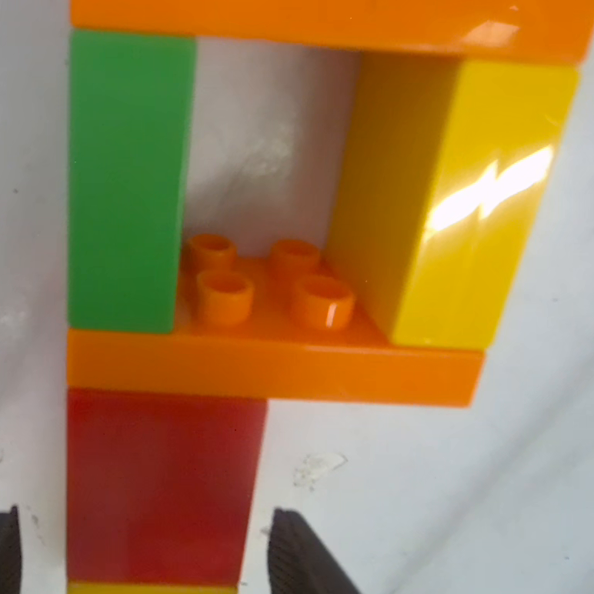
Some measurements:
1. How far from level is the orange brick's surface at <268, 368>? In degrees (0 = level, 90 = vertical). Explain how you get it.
Normal (right, down, forward): x=0.27, y=0.43, z=-0.86
Up: x=0.26, y=0.45, z=-0.85
Result: 2 degrees
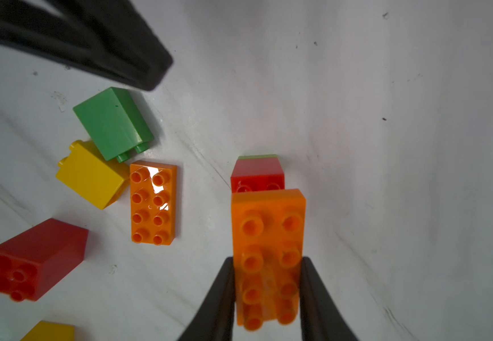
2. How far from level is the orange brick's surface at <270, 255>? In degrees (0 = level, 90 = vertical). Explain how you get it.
Normal (right, down, forward): x=-0.01, y=0.20, z=-0.98
Up: x=-0.05, y=0.28, z=-0.96
Result: 5 degrees
